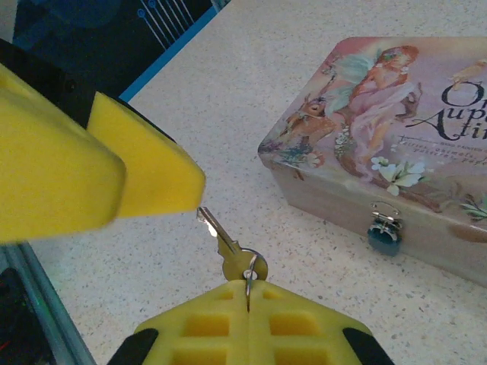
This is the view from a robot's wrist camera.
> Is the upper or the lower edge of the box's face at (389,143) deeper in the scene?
the upper edge
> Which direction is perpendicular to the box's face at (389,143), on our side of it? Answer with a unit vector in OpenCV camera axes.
(-0.38, -0.56, -0.74)
